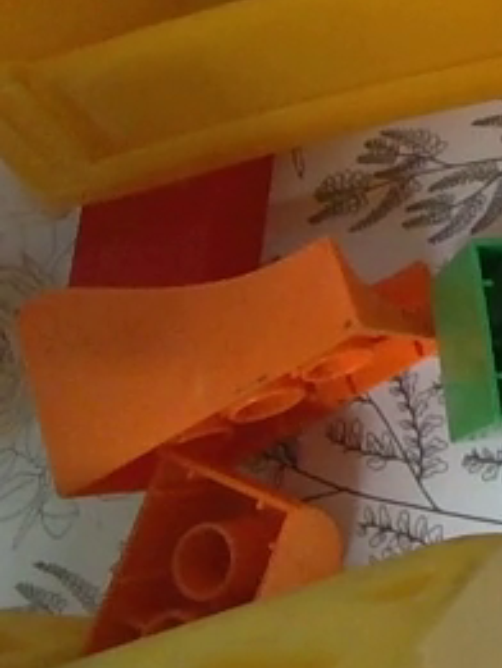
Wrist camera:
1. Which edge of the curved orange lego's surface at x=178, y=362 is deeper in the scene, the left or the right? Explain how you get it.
Normal (right, down, forward): x=-0.64, y=-0.09, z=-0.76
Result: The left edge
